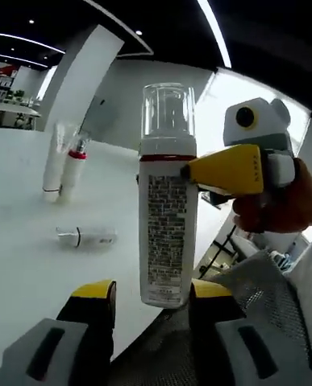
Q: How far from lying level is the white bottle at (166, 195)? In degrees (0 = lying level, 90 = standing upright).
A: 60 deg
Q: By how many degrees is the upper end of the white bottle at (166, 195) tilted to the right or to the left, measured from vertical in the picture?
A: To the right by 2 deg
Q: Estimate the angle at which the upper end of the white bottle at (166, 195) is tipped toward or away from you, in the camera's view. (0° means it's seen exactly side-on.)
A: 0 deg
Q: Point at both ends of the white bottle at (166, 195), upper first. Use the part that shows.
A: (167, 83) and (160, 307)
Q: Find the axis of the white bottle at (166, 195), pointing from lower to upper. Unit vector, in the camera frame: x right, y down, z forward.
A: x=0.03, y=-1.00, z=0.01
